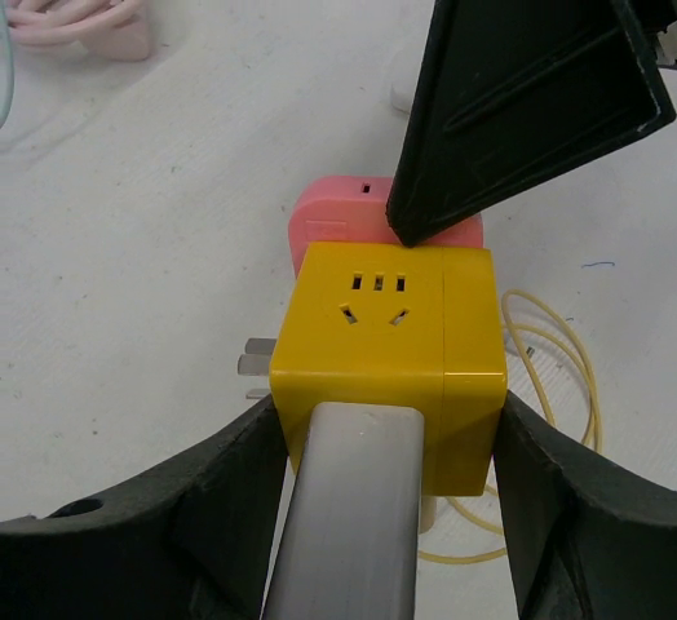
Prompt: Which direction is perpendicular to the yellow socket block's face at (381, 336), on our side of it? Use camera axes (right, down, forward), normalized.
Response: (-0.09, -0.72, -0.69)

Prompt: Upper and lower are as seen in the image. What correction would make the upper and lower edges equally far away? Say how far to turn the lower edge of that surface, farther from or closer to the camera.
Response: Turn it 43° farther from the camera

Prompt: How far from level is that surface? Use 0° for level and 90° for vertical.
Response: 33°

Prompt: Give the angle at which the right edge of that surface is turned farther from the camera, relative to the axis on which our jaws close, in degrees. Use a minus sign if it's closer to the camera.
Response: 0

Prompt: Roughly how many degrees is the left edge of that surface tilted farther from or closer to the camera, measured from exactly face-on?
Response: 3° farther

